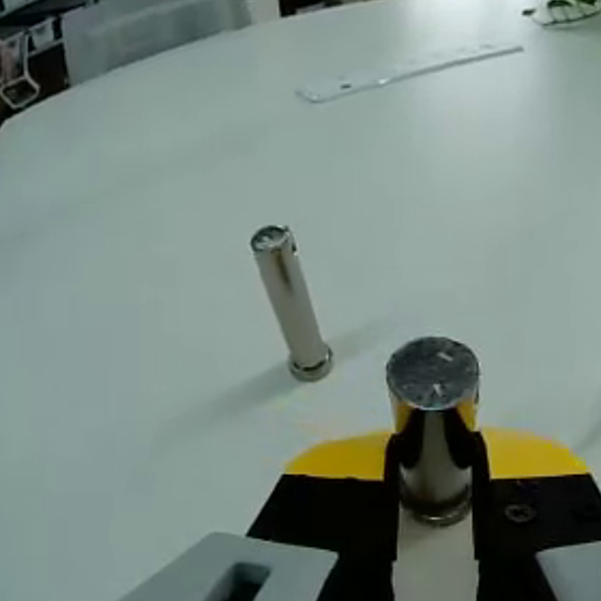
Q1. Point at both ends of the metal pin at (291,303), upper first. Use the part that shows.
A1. (268,226) and (317,379)

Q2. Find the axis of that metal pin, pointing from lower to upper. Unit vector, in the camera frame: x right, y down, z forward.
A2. (-0.22, -0.71, -0.67)

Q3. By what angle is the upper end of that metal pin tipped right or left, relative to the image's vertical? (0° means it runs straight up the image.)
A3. 18° left

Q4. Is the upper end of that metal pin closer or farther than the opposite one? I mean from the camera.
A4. closer

